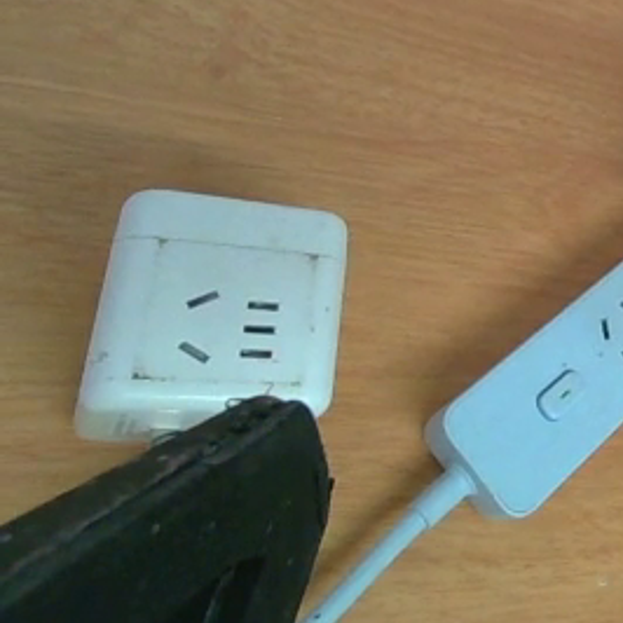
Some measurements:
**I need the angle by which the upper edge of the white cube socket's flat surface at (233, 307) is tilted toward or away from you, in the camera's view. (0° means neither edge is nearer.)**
away by 15°

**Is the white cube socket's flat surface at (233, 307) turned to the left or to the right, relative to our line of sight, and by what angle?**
right by 7°

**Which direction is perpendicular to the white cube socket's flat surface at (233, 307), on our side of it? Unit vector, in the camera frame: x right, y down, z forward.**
x=0.18, y=-0.25, z=-0.95

